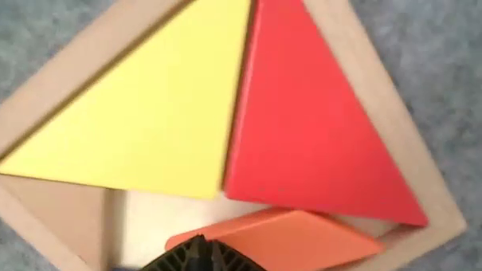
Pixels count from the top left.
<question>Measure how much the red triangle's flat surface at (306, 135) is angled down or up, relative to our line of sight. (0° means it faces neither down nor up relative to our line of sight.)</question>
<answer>12 degrees down</answer>
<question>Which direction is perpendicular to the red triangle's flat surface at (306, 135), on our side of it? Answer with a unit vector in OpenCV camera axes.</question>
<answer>x=0.04, y=0.21, z=-0.98</answer>
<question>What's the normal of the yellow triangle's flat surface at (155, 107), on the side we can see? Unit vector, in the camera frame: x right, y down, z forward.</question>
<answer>x=0.05, y=0.20, z=-0.98</answer>
